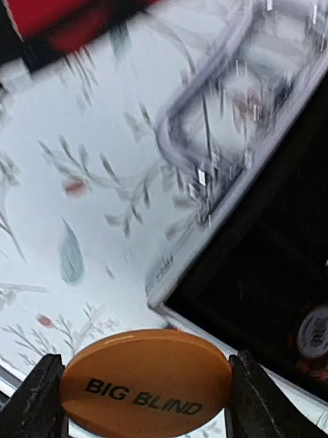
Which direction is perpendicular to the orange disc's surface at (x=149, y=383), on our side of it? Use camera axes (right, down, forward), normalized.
x=0.13, y=0.39, z=-0.91
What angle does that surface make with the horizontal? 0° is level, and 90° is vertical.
14°
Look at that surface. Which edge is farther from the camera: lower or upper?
the lower edge
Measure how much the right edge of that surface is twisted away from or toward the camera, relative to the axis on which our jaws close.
4° away from the camera
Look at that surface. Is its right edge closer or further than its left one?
further
